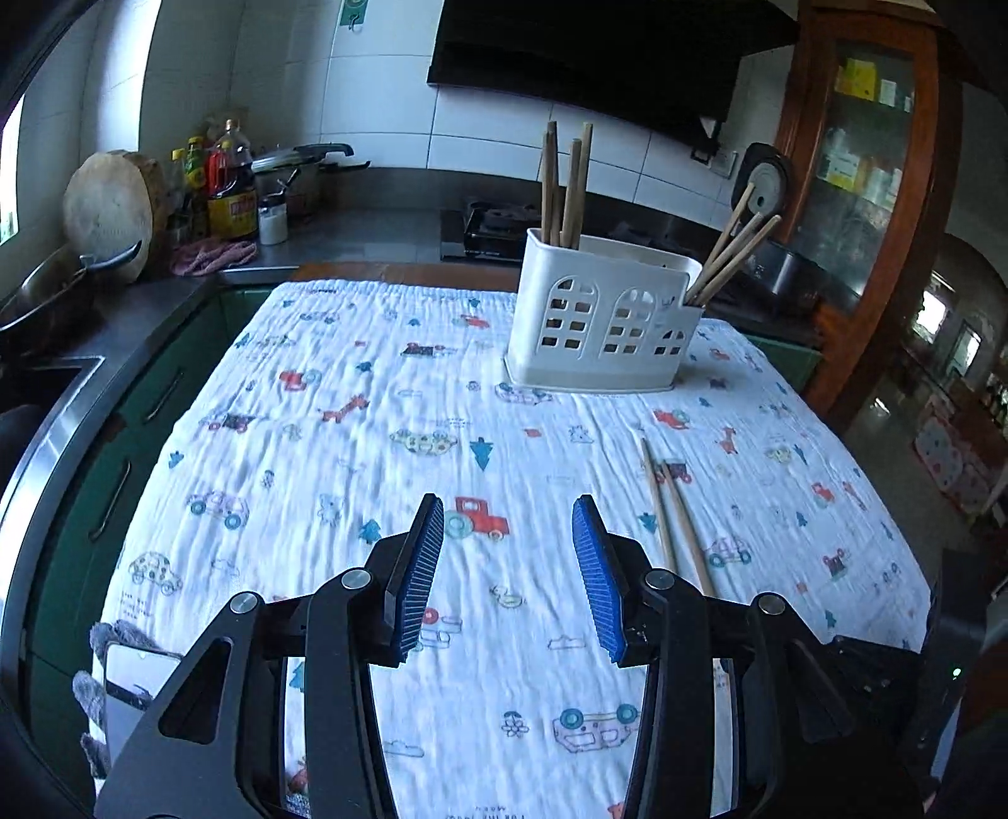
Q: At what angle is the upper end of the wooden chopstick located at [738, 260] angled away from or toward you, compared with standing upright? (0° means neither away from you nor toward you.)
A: Toward by 16 deg.
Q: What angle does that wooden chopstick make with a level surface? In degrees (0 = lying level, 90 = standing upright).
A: 65 deg.
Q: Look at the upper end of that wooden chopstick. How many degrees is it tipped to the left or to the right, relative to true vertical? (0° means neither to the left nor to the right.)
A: Right by 20 deg.
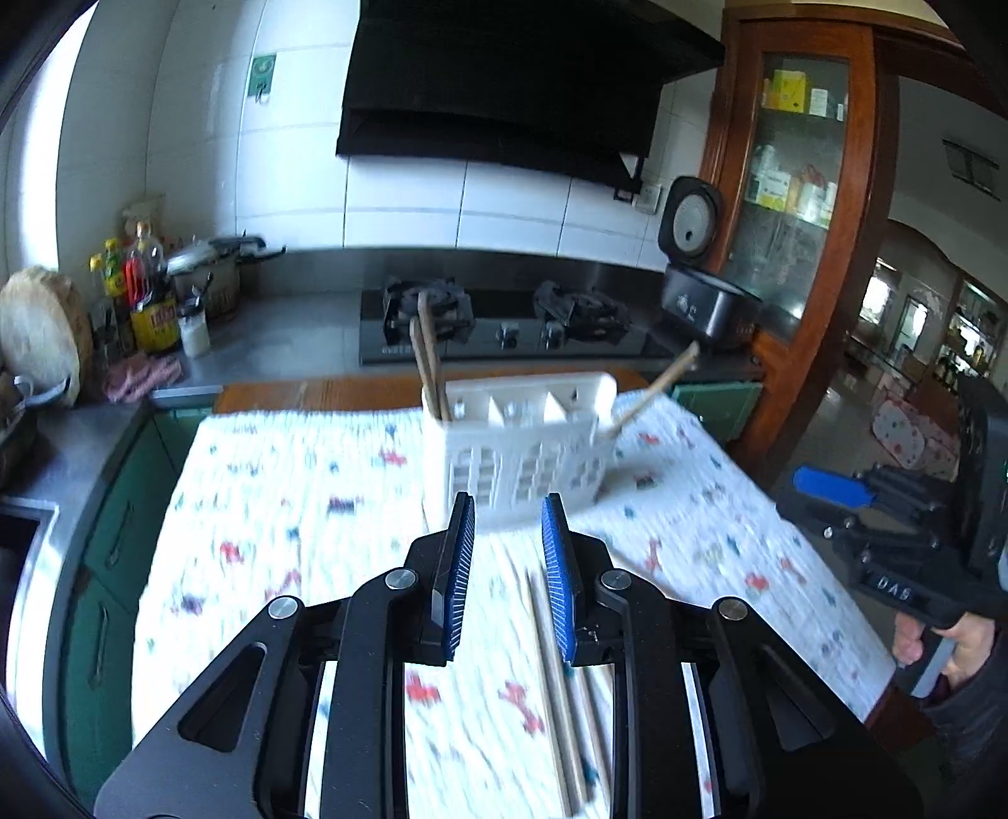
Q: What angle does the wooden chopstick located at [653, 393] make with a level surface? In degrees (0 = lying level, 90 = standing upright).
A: 64 deg.
